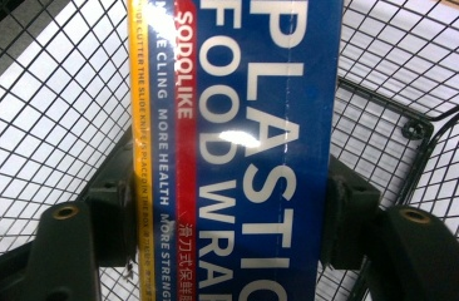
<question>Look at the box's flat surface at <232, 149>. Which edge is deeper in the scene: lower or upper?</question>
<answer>lower</answer>
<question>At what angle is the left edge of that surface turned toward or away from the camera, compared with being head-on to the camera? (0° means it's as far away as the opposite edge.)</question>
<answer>toward by 8°</answer>
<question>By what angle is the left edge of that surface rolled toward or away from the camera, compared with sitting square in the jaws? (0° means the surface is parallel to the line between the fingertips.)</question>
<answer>away by 1°</answer>
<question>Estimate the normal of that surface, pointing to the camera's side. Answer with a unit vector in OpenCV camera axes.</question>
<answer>x=0.12, y=0.23, z=-0.97</answer>
